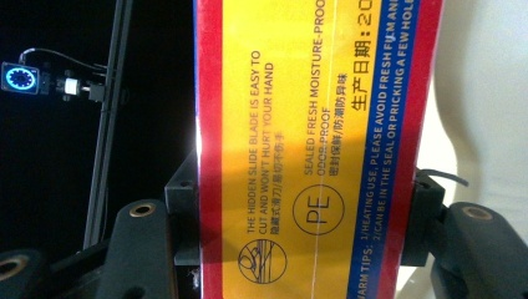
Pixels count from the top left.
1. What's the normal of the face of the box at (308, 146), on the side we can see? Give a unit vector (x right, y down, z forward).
[-0.01, 0.24, -0.97]
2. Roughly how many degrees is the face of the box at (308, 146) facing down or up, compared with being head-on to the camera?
14 deg down
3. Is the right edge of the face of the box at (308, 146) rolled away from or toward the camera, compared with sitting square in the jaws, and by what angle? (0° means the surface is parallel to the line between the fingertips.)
1 deg toward
